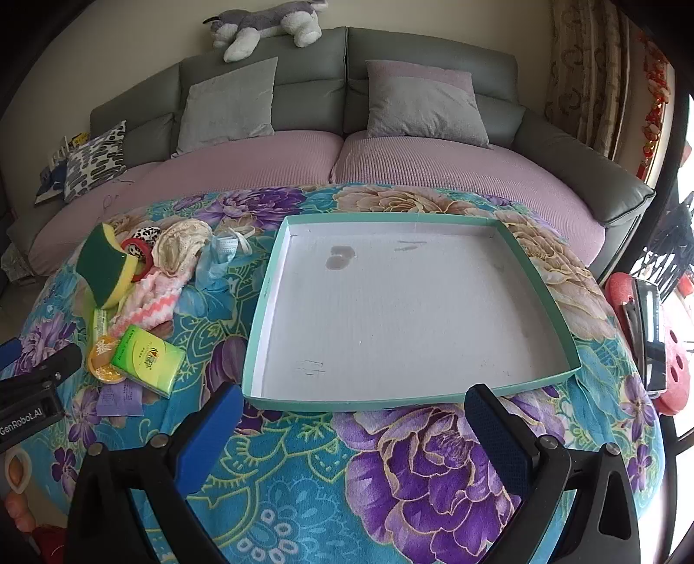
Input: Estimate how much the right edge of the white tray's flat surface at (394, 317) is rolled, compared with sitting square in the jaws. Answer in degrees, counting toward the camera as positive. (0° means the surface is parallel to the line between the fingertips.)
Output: 2
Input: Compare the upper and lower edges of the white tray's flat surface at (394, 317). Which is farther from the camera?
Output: upper
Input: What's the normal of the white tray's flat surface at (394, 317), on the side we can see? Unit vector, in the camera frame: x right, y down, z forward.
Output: [-0.04, -0.70, -0.72]
